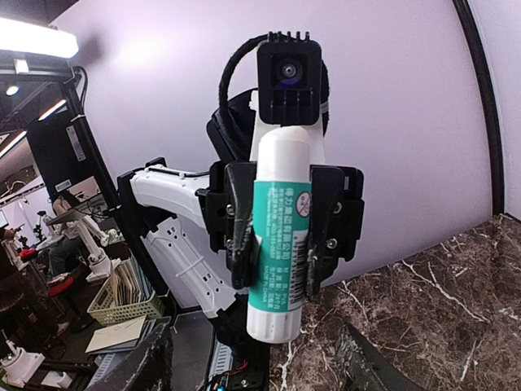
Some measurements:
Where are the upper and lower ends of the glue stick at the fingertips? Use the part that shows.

[281, 125] and [276, 343]

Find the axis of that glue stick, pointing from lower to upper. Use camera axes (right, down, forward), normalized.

[0.01, -1.00, -0.01]

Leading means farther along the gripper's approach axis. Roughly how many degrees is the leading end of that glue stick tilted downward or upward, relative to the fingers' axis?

Upward by 65 degrees

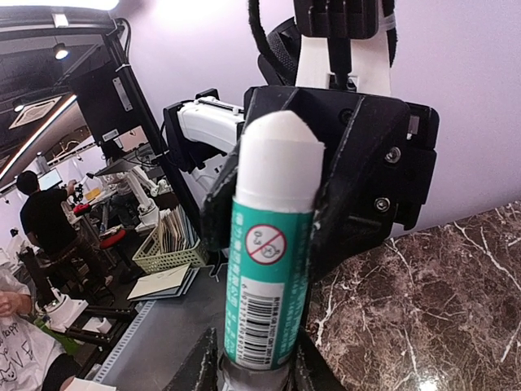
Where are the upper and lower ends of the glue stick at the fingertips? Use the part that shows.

[282, 110] and [255, 370]

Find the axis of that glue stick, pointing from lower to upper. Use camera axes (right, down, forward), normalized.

[0.09, -0.98, -0.16]

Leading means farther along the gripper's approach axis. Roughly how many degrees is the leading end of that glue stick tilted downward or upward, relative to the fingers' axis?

Upward by 74 degrees

